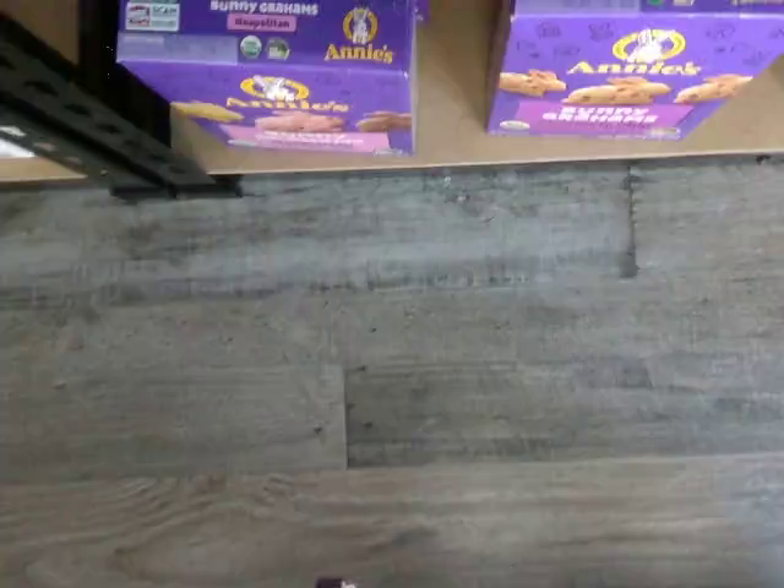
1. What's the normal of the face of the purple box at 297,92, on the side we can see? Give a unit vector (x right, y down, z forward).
x=-0.04, y=1.00, z=-0.03
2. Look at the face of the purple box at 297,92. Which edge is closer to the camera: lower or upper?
The upper edge.
